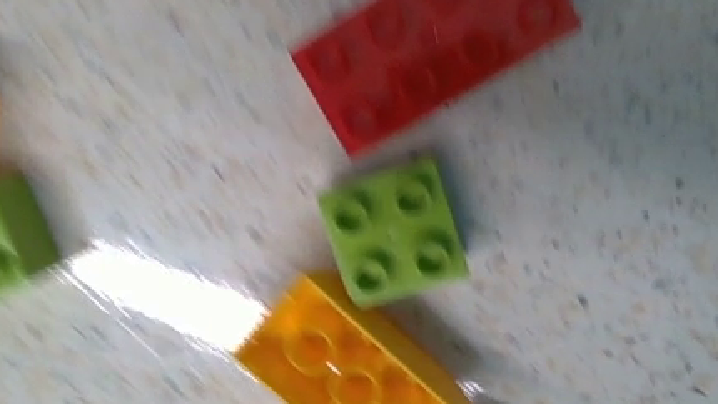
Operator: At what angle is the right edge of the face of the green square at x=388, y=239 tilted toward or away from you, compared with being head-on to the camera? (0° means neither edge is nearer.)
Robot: 6° toward
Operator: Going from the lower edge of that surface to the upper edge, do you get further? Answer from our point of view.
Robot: no
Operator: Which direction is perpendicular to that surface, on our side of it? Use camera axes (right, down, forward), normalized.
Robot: [-0.14, 0.10, -0.98]
